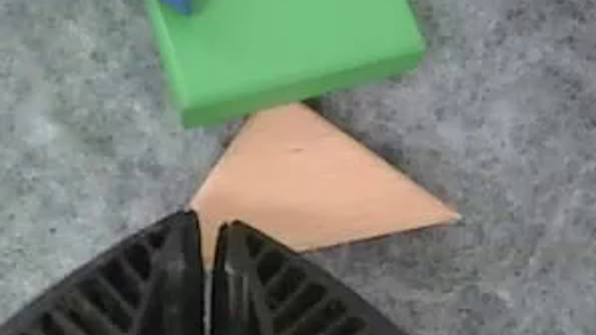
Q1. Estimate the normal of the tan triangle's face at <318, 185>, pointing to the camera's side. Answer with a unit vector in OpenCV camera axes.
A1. [0.16, -0.03, -0.99]

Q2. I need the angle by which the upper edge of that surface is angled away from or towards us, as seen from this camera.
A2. 0 deg

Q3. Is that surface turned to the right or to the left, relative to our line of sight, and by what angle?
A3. Right by 10 deg

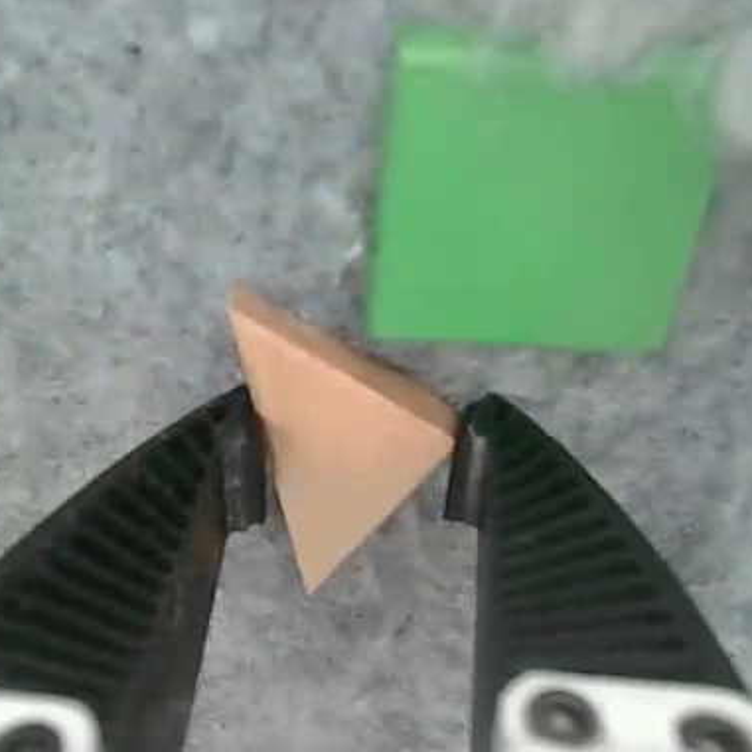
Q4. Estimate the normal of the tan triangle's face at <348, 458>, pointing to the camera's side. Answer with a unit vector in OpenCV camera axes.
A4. [-0.12, 0.47, -0.87]

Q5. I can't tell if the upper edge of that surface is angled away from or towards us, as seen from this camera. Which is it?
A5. Towards

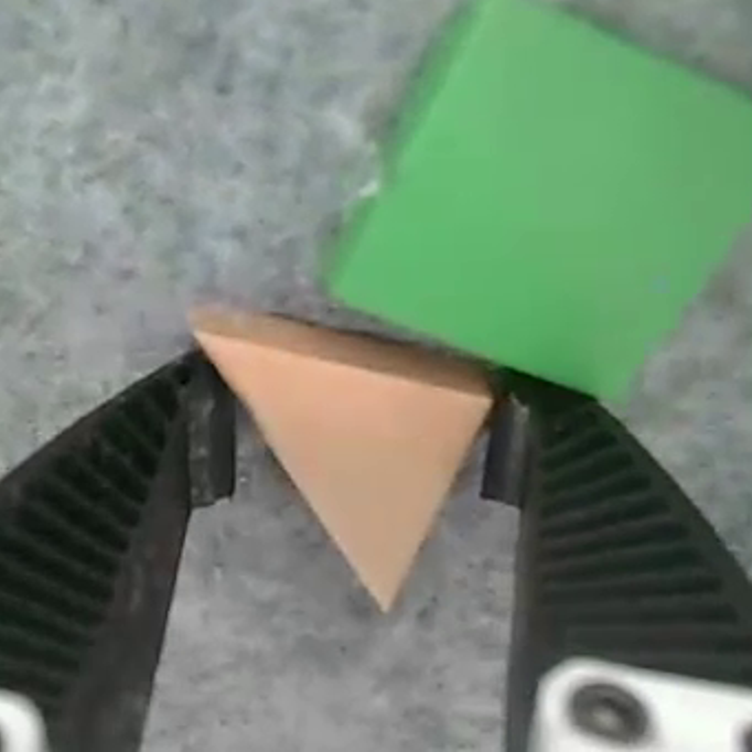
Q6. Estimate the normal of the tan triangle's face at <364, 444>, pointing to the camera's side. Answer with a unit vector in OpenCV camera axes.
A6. [0.07, 0.57, -0.82]

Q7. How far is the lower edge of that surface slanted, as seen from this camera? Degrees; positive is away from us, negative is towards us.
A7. 39

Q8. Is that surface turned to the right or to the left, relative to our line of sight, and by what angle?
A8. Right by 4 deg

